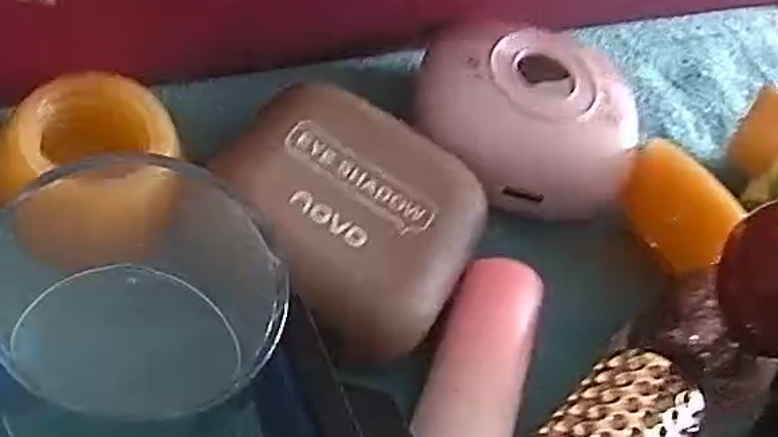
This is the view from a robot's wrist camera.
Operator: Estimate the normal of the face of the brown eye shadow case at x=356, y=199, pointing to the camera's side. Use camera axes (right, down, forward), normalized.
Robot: (0.33, -0.55, -0.77)
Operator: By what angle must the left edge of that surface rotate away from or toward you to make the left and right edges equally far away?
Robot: turn it away from me by 21 degrees
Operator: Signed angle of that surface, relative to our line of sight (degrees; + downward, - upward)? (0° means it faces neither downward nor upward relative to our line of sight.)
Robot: -36
